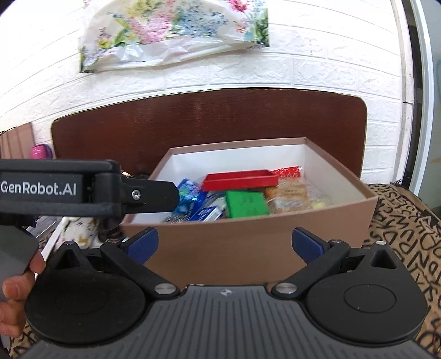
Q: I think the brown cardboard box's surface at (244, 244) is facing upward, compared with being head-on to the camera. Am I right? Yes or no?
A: No.
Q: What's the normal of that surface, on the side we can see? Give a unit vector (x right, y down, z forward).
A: [0.01, 0.46, -0.89]
